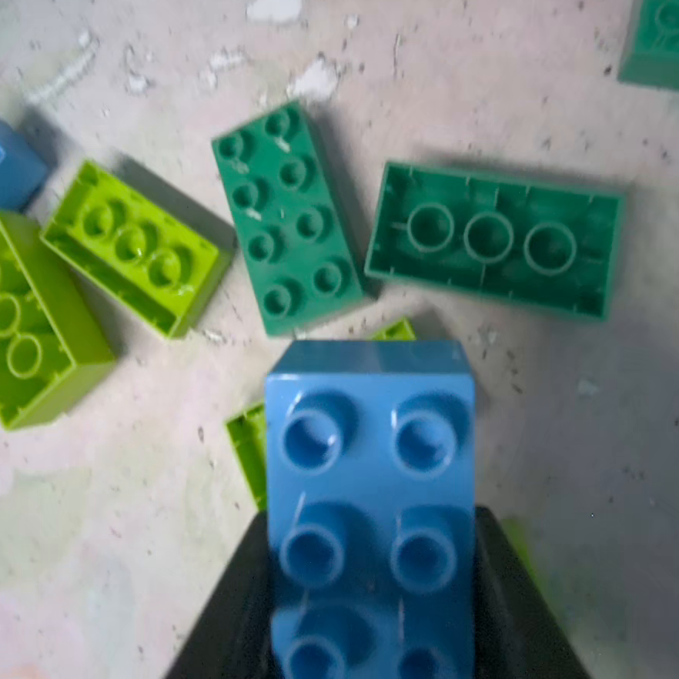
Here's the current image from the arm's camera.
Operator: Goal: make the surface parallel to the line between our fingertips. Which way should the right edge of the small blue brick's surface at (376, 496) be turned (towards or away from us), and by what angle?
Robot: Turn it away from us by 3 degrees
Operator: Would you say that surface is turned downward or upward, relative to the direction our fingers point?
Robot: Upward
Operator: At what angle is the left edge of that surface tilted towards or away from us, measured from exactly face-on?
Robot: Away from us by 2 degrees
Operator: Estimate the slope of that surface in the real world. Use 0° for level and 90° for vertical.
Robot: 13 degrees
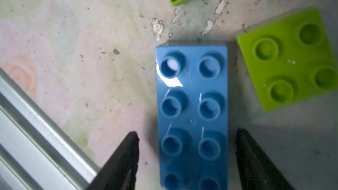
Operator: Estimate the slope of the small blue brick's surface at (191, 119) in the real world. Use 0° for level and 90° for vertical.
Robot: 2 degrees
